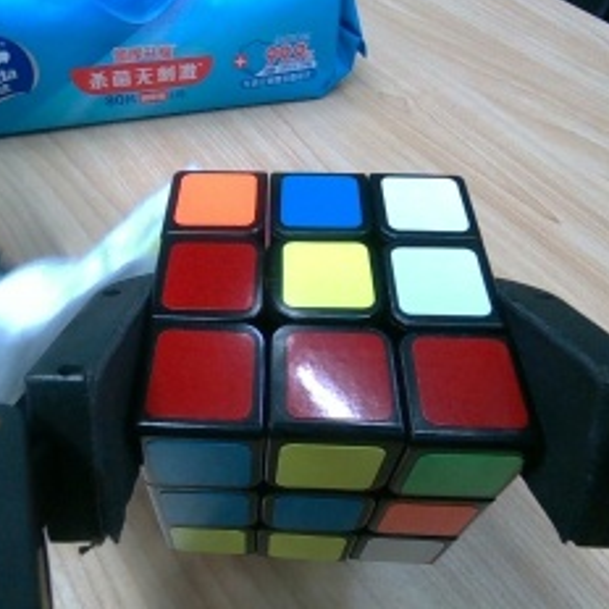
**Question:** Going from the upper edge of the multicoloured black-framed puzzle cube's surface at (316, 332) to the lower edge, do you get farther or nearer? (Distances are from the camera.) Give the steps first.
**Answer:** Normal (right, down, forward): x=0.09, y=-0.58, z=-0.81
Result: Nearer.

